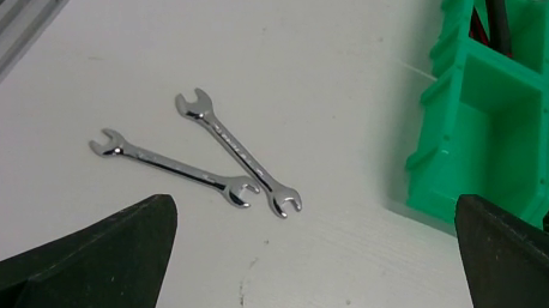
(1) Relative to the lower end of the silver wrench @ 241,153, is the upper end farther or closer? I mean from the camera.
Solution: farther
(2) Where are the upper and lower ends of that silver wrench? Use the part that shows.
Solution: 182,91 and 297,213
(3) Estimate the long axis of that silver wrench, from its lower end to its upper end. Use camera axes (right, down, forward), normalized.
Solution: [-0.68, -0.72, 0.13]
